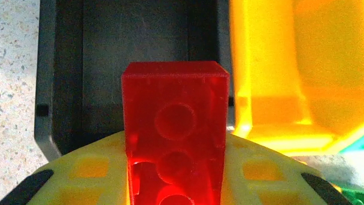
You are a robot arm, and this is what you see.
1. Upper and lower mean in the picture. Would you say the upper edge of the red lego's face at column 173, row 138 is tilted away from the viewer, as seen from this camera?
No.
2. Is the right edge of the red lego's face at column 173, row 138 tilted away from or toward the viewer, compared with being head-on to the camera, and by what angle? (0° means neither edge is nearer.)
Away from the viewer by 3 degrees.
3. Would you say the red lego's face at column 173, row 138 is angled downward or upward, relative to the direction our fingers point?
Upward.
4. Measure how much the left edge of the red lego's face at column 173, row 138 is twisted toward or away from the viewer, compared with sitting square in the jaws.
Toward the viewer by 4 degrees.
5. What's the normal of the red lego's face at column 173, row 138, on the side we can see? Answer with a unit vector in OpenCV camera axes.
[0.08, 0.40, -0.91]
